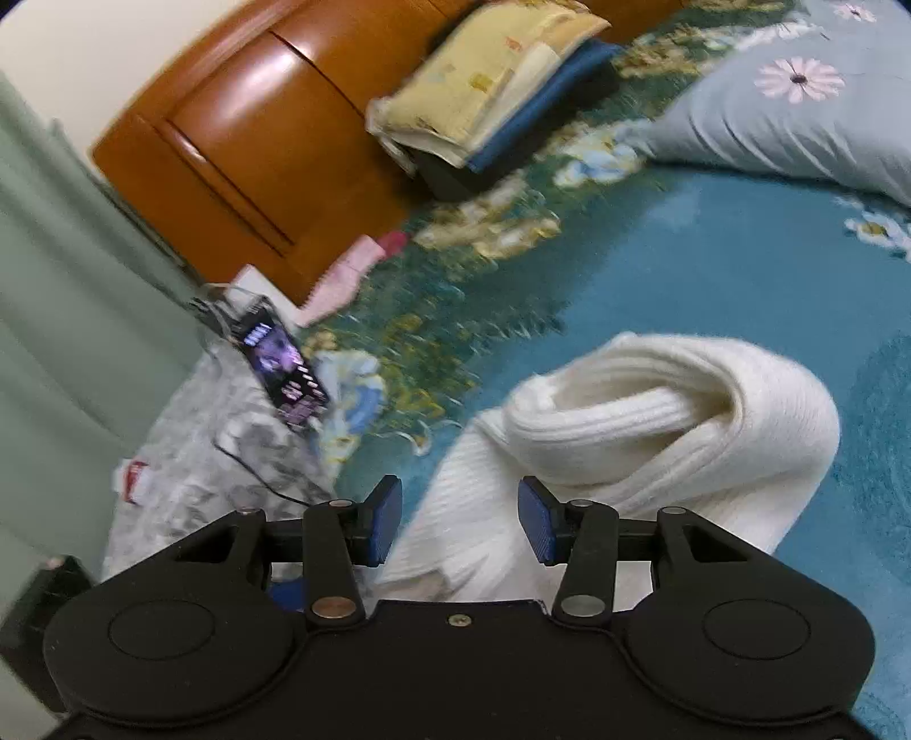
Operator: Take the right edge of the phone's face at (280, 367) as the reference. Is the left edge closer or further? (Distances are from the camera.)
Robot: Further.
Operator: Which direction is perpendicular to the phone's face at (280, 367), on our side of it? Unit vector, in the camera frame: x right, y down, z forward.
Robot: (-0.14, 0.11, -0.98)
